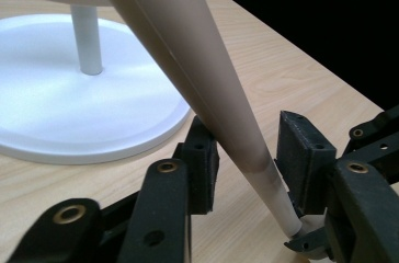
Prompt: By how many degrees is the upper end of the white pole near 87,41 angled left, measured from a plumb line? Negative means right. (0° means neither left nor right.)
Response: 4

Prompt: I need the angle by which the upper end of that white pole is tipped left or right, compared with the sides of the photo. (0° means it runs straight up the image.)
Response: 7° left.

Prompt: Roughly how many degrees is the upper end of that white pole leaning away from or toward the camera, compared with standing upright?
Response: 2° away from the camera.

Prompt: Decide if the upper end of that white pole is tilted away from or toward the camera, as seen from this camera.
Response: Toward the camera.

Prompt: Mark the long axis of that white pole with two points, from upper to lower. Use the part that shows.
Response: 82,5 and 91,75

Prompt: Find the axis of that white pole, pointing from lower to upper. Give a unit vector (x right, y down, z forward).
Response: [0.20, -0.67, -0.71]

